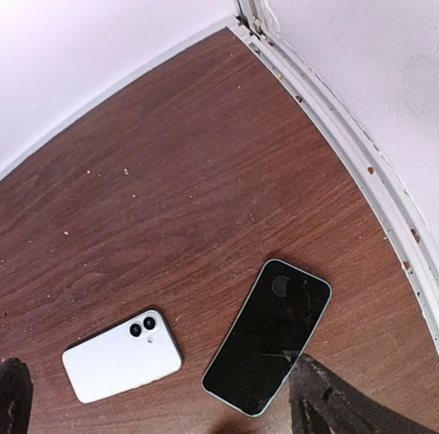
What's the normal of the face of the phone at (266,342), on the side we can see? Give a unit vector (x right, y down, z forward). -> (-0.24, -0.23, -0.94)
